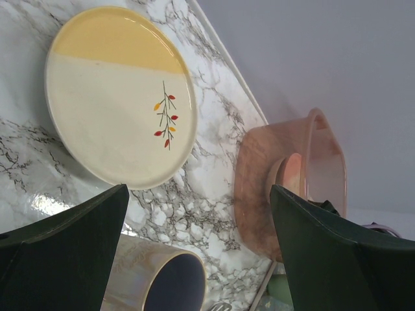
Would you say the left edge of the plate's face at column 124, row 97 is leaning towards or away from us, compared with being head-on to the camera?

Towards

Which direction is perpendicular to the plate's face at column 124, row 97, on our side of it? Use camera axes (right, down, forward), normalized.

(0.80, -0.03, -0.60)

